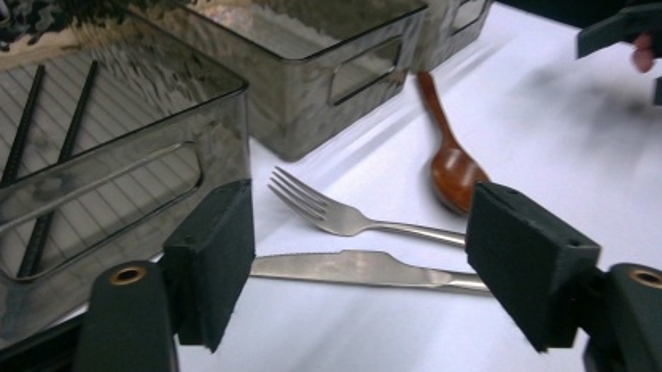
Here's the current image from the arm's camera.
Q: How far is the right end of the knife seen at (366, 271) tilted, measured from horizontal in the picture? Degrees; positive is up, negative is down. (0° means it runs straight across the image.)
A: -5
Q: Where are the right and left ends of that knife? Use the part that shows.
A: (489, 282) and (252, 261)
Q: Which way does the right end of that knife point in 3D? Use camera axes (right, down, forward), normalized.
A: [1.00, 0.09, 0.00]
